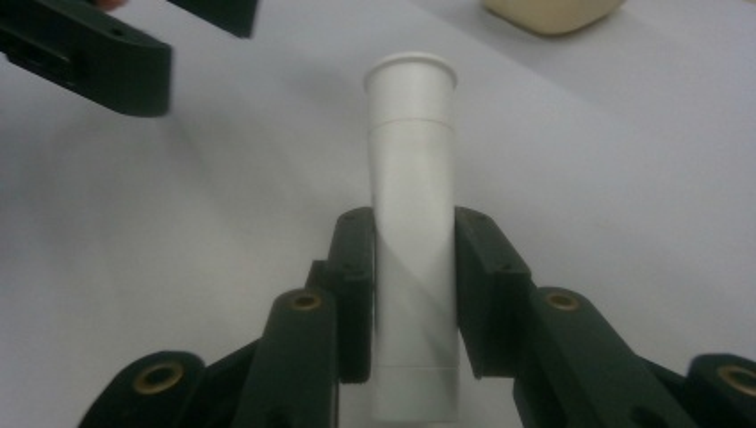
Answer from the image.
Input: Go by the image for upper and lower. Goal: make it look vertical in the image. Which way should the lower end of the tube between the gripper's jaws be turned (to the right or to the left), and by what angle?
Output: turn it 1 degree to the left
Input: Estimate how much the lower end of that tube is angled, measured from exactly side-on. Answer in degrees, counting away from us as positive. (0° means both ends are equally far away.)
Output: -5
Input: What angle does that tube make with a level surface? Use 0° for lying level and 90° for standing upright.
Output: 30 degrees
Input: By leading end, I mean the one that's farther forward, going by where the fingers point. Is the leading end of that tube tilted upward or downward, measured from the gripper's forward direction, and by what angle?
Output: 65 degrees upward
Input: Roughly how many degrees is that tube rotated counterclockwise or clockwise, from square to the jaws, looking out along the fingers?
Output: 0 degrees
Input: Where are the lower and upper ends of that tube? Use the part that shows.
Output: [415, 422] and [410, 52]
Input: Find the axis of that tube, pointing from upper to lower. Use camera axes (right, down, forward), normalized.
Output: x=0.00, y=0.99, z=-0.13
